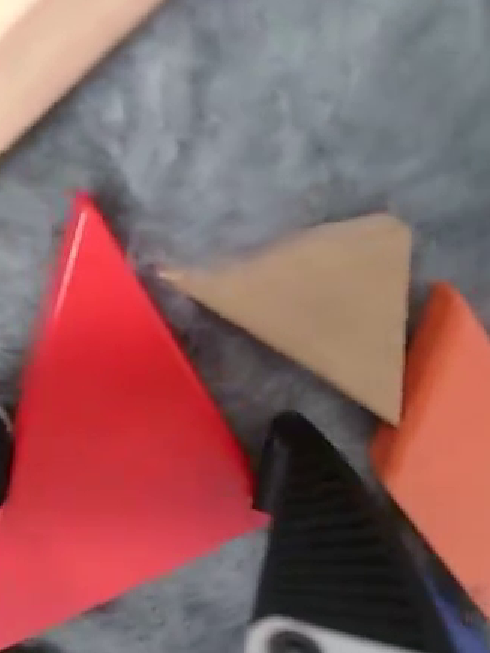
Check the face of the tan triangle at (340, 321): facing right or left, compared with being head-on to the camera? right
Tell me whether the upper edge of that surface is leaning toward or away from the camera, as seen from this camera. toward the camera
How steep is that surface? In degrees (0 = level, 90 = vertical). 6 deg
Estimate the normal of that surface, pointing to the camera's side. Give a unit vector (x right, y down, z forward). (0.20, 0.39, -0.90)
